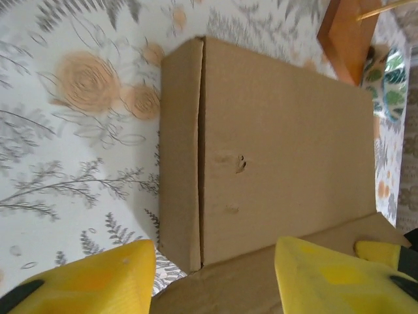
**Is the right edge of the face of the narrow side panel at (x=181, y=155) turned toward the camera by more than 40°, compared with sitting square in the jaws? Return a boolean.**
True

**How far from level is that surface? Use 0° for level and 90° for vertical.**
87°.

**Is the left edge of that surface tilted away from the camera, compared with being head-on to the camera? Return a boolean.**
True

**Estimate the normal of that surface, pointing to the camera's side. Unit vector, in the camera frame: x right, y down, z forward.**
x=-0.81, y=0.00, z=-0.59

